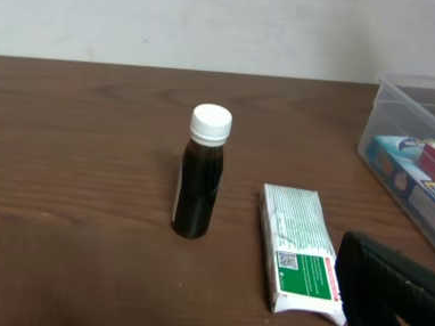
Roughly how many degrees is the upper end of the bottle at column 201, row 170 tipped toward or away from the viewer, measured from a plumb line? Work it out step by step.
Ends: upper column 215, row 105; lower column 187, row 237
Axis, lower to upper (right, down, forward): (0.20, -0.85, -0.48)
Up: (0.19, -0.79, -0.59)
Result: Away by 7 degrees

